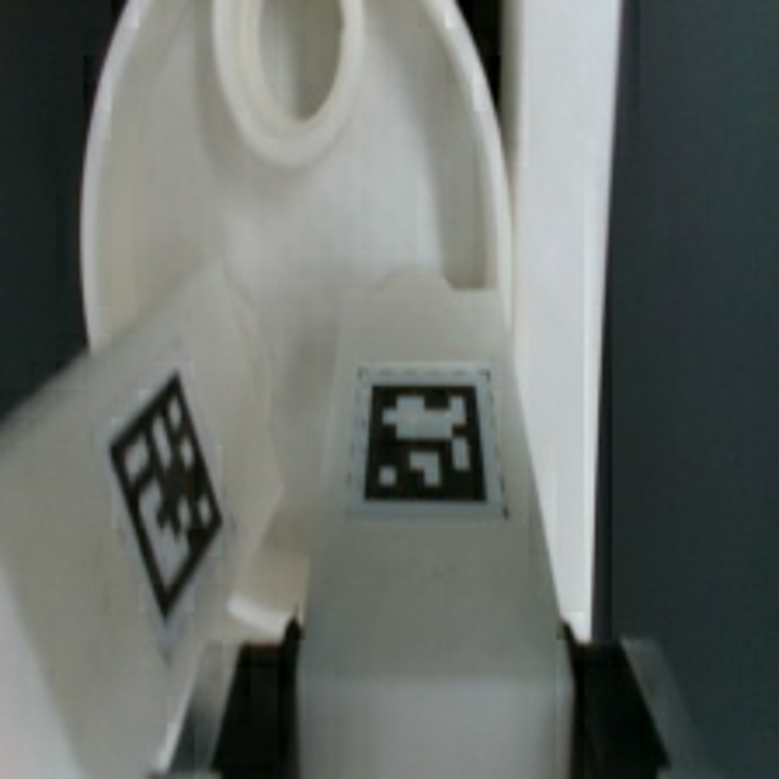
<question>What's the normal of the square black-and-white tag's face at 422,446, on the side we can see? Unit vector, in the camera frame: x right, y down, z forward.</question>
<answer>x=-0.01, y=-0.80, z=-0.60</answer>
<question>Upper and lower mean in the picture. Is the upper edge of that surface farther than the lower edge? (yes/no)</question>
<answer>Yes.</answer>
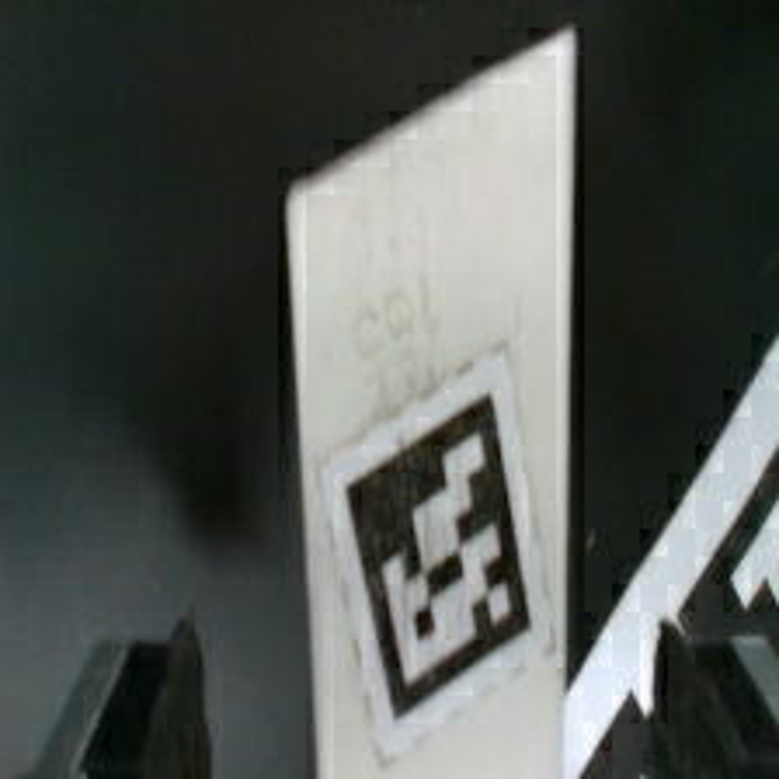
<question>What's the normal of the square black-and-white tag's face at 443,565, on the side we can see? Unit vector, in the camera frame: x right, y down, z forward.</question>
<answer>x=0.14, y=0.25, z=-0.96</answer>
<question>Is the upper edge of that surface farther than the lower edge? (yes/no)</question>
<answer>No.</answer>
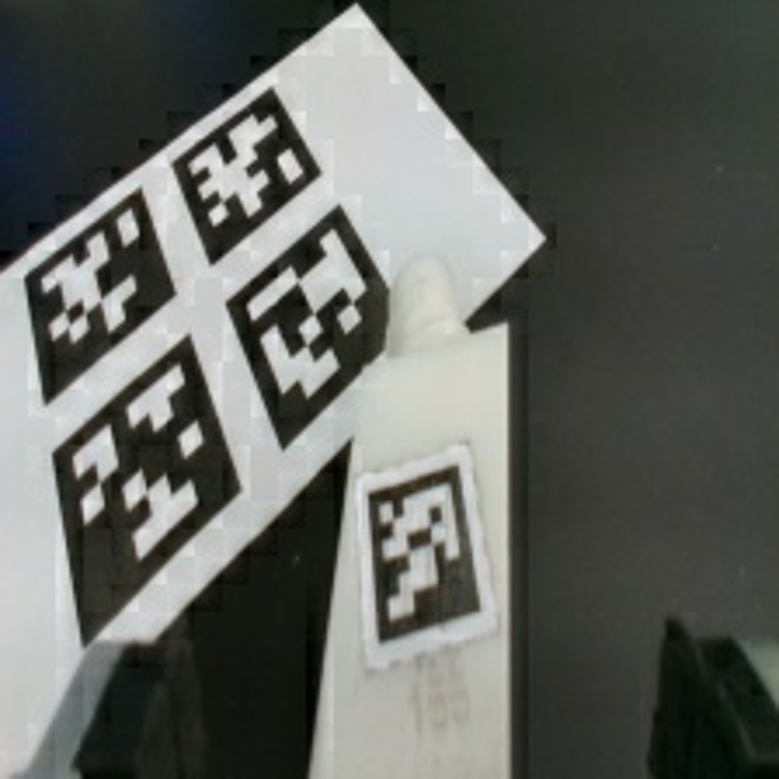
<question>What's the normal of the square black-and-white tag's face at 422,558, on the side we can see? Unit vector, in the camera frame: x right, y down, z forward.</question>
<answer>x=-0.13, y=-0.66, z=-0.74</answer>
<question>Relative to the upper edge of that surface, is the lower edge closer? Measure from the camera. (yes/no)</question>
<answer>Yes.</answer>
